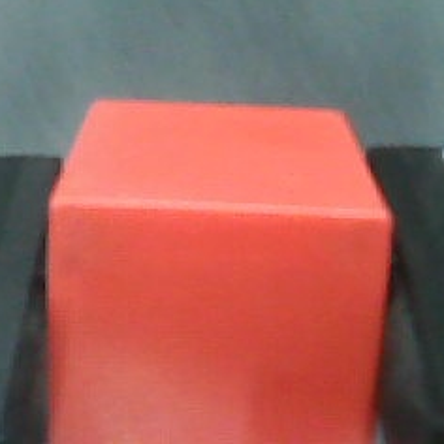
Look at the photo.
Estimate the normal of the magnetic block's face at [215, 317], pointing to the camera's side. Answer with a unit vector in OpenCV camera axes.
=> [-0.01, 0.49, -0.87]
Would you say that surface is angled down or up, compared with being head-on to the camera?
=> down
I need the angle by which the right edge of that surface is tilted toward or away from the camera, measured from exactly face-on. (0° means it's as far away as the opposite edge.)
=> toward by 1 degree
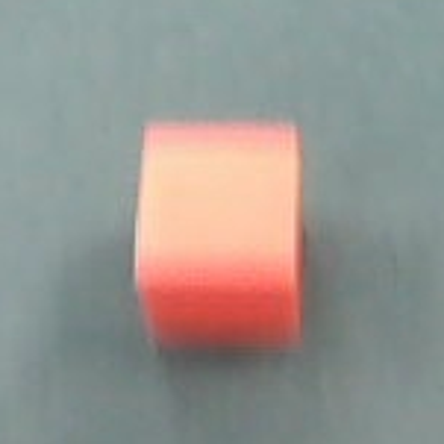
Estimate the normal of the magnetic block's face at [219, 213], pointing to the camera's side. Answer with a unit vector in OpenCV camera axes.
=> [-0.07, -0.51, -0.85]
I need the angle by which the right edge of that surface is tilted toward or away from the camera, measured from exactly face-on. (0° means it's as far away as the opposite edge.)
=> toward by 5 degrees
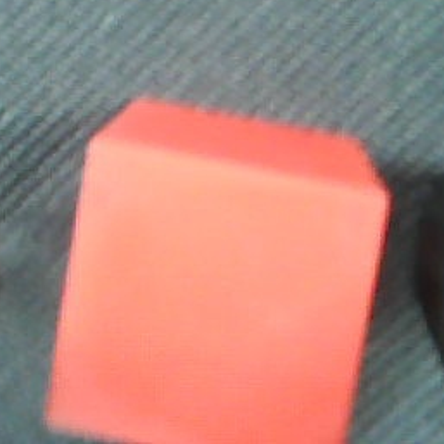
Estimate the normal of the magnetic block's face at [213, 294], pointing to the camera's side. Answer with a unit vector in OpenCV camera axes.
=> [-0.05, 0.23, -0.97]
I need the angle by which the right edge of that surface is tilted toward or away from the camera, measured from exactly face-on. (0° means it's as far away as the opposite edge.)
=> toward by 3 degrees
